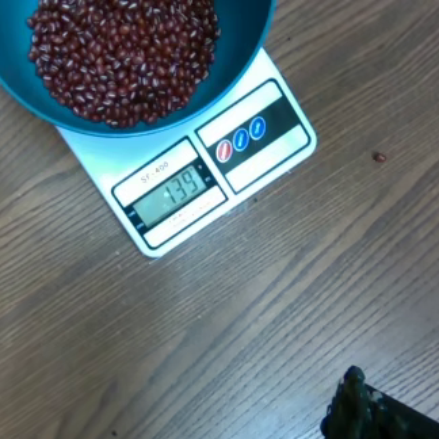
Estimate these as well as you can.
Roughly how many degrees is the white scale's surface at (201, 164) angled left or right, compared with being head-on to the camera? Right by 11 degrees
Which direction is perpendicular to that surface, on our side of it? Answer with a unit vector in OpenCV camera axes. [0.22, 0.08, -0.97]
